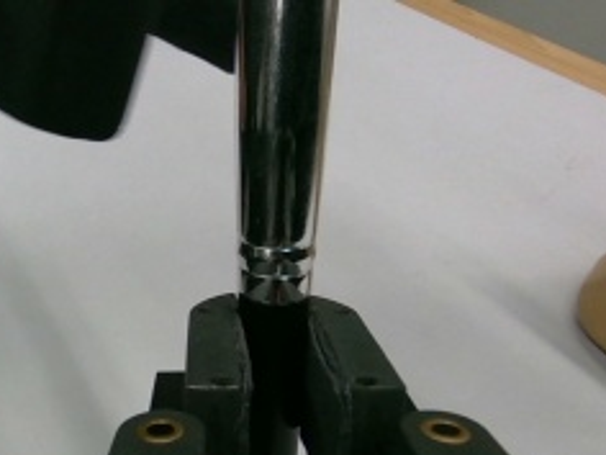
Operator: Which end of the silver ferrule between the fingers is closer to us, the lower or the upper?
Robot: Upper.
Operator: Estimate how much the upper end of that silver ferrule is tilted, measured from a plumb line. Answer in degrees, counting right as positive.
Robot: -3
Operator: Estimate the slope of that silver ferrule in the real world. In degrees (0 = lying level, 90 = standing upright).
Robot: 67°.
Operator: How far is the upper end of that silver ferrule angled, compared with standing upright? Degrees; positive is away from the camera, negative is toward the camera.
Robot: 23
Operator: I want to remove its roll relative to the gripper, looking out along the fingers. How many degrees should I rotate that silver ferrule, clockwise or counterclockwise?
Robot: 0°.
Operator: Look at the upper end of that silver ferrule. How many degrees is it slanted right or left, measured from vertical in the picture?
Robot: 3° right.
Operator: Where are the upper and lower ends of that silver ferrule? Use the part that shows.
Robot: (288, 0) and (271, 304)
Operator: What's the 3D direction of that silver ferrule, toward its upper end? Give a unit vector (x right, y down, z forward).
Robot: (0.06, -0.96, -0.29)
